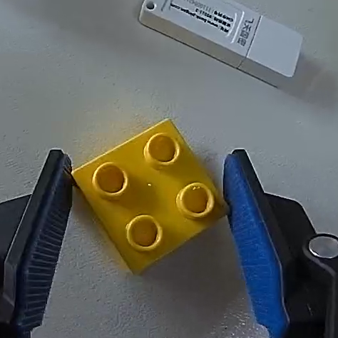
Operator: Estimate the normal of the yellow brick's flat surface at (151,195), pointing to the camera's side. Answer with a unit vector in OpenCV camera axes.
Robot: (0.07, -0.20, -0.98)
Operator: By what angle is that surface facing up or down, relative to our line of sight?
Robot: 8° up
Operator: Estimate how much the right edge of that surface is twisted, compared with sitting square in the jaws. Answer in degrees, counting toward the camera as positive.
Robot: -1
